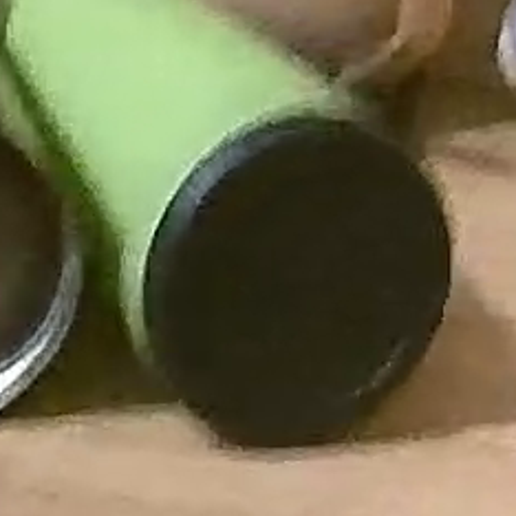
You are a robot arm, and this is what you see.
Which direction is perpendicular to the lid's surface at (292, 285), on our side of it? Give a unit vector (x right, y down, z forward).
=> x=0.37, y=0.37, z=-0.85
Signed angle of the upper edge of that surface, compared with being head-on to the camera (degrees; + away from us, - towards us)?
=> -25
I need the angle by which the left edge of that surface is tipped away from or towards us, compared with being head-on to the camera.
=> Towards us by 25 degrees
